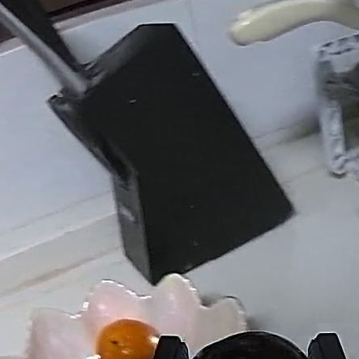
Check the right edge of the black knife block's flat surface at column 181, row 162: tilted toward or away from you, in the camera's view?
away
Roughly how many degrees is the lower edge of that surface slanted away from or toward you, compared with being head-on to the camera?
17 degrees away
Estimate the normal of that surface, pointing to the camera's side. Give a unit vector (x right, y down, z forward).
x=0.40, y=0.30, z=-0.87
